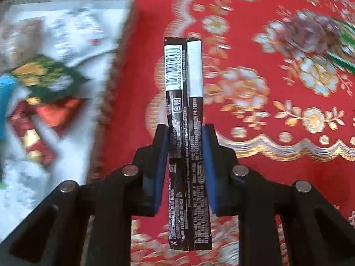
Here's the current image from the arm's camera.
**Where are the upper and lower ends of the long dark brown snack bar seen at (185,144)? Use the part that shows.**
(183,36) and (187,251)

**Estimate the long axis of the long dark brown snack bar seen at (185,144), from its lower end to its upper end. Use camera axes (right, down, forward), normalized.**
x=-0.01, y=-1.00, z=0.07

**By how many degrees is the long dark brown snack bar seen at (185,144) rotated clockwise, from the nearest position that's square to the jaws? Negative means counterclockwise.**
-2

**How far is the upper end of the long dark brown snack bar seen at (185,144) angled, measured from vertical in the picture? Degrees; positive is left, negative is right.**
1

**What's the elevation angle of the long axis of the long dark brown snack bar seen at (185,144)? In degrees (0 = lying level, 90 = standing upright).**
5°

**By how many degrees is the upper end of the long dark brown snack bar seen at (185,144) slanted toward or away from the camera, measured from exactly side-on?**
away from the camera by 1°

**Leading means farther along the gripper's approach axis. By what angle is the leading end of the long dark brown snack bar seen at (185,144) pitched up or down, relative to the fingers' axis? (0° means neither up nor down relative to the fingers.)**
up by 55°

